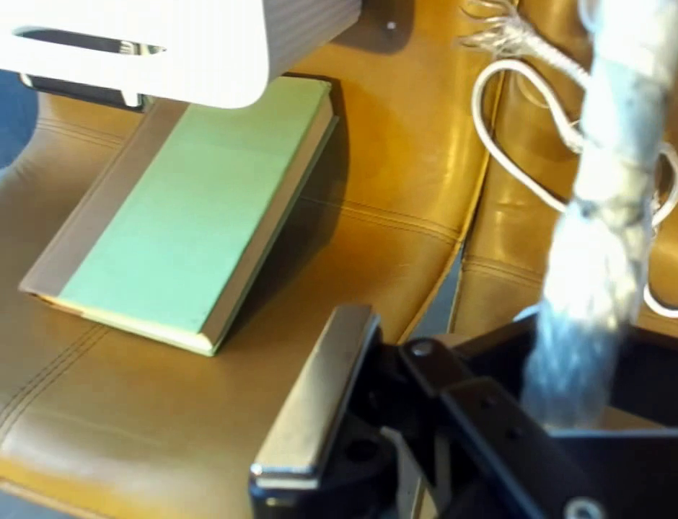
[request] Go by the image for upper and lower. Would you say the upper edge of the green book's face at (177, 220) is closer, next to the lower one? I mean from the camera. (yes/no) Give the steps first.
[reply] Normal (right, down, forward): x=-0.23, y=-0.46, z=-0.86
Result: No.
